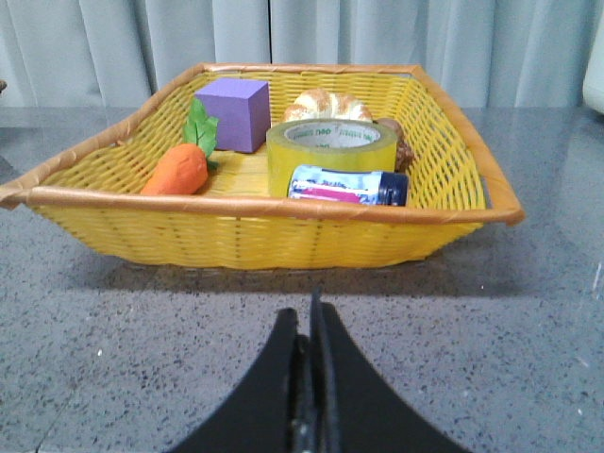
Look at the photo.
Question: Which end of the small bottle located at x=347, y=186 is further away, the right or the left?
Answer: left

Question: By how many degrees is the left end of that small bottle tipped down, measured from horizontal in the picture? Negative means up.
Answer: -6

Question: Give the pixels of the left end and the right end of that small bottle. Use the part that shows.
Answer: x=289, y=180 and x=407, y=192

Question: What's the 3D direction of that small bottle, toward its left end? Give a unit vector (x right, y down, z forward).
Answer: [-0.96, -0.12, 0.25]

